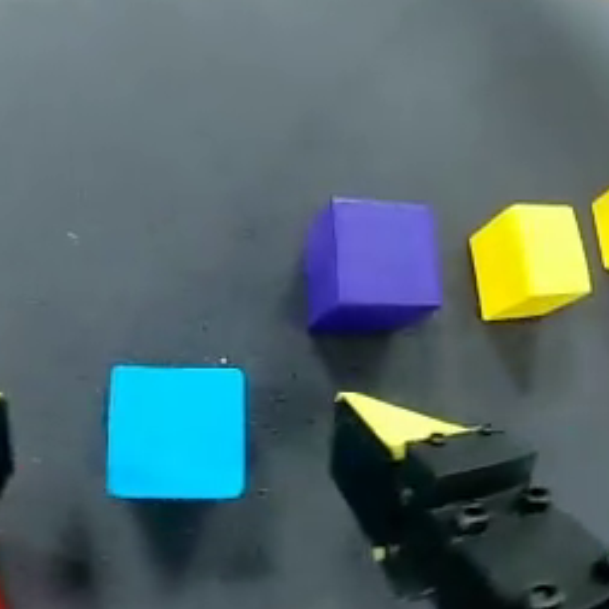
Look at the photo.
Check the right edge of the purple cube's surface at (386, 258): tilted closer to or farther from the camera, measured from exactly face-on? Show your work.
Normal (right, down, forward): [0.24, -0.27, -0.93]
Result: farther
